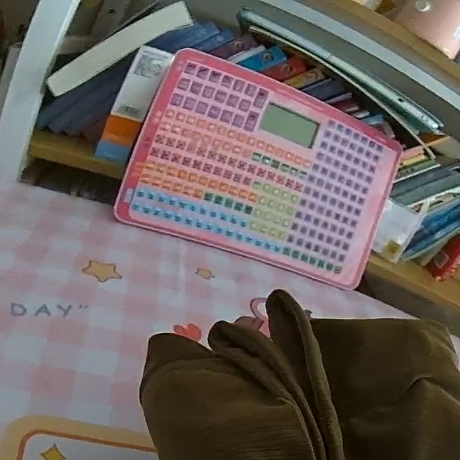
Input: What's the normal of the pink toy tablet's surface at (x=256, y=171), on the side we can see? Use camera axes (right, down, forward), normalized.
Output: (0.29, -0.01, -0.96)
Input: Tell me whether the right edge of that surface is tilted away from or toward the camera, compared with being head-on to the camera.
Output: Away from the camera
